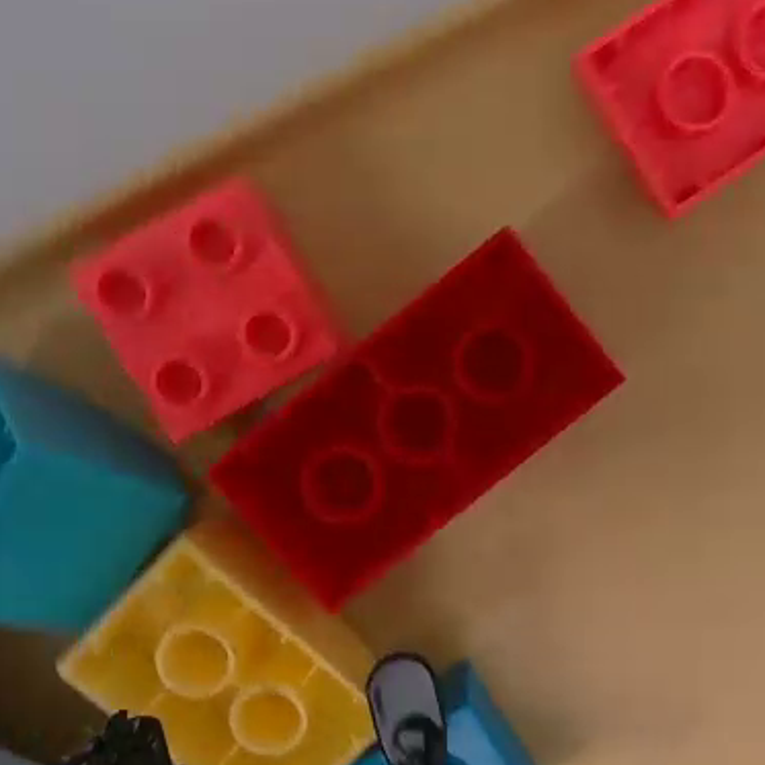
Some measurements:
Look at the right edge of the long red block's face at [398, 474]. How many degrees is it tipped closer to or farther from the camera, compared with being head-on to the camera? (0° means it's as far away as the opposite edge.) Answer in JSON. {"direction": "closer", "degrees": 7}
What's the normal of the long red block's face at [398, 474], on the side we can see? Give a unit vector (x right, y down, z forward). (-0.13, 0.05, -0.99)
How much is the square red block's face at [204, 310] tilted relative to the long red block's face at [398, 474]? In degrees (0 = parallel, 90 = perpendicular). 2 deg
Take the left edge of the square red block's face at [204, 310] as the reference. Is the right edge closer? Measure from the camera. Yes
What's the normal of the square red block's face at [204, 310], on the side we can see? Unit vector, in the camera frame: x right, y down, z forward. (-0.11, 0.07, -0.99)
